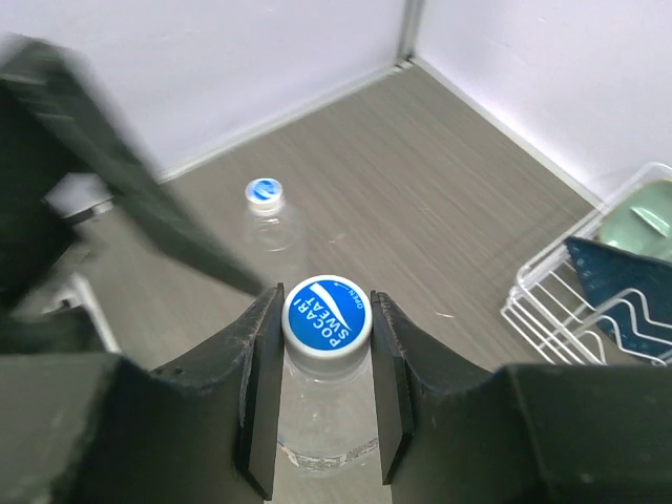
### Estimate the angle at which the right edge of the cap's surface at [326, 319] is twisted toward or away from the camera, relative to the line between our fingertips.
3° away.

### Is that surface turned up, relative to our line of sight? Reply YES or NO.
YES

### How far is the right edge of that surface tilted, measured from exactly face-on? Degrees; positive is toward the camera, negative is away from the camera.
-2

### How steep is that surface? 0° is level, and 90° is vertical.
4°.

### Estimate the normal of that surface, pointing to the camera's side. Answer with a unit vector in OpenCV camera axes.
[0.06, -0.55, -0.83]

